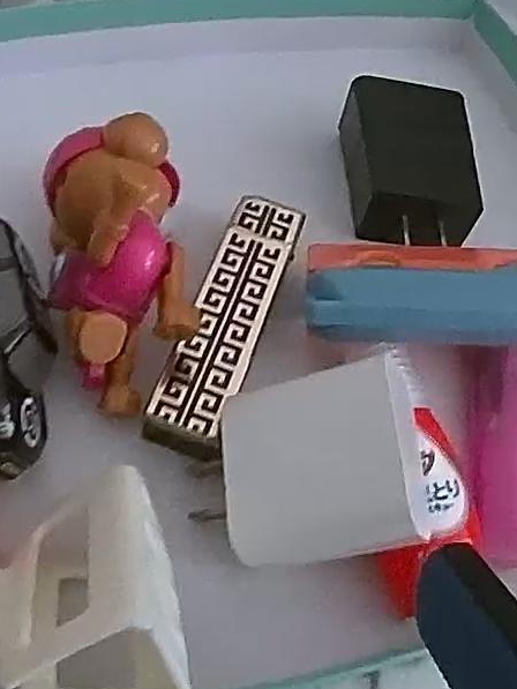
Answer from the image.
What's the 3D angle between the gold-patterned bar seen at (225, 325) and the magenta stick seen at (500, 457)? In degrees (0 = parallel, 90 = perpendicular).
13°
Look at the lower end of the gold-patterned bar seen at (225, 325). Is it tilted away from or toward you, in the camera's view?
toward me
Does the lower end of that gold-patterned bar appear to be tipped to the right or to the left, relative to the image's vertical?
to the left
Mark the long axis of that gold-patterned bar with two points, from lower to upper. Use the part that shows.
(171, 449) and (277, 201)
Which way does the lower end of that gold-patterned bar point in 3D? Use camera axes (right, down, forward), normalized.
(-0.32, 0.80, -0.50)
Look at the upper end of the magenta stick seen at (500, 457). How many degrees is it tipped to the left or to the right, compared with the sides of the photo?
to the left by 2°
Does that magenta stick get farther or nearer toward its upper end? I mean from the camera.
farther
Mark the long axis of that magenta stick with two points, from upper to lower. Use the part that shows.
(493, 344) and (501, 569)
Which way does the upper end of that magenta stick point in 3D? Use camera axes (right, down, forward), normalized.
(0.10, -0.84, 0.53)
